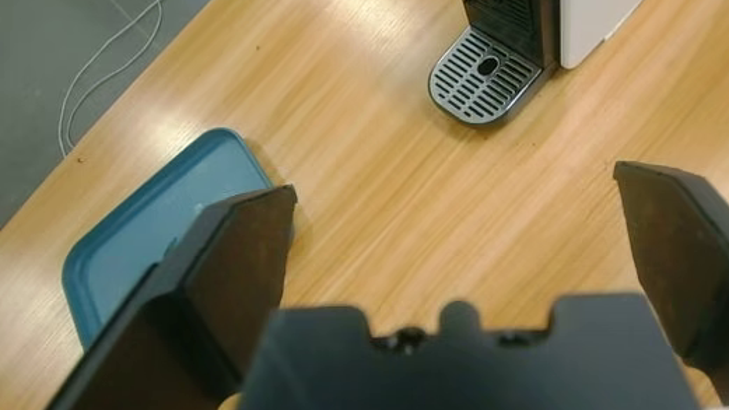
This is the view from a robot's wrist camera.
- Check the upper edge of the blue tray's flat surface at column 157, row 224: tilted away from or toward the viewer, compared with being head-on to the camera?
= away from the viewer
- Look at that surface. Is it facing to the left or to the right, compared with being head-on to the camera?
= to the left
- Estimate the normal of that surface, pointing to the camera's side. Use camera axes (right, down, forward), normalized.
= (-0.44, -0.28, -0.86)
